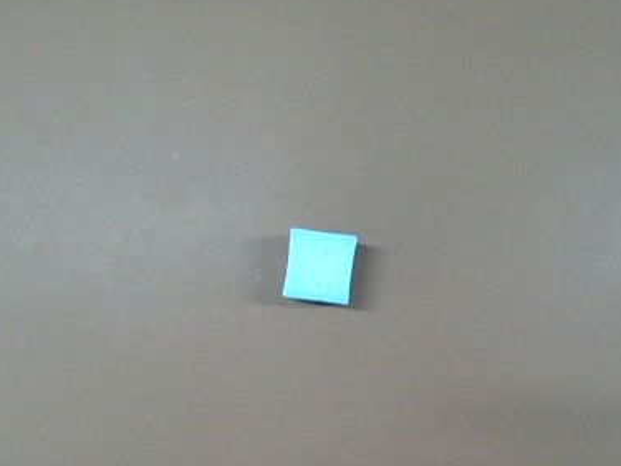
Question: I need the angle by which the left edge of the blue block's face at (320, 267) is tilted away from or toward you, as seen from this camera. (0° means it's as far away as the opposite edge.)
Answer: 0 degrees

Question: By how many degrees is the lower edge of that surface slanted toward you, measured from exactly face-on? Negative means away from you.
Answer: 6

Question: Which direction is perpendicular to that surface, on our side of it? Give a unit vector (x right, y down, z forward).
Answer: (-0.02, -0.15, -0.99)

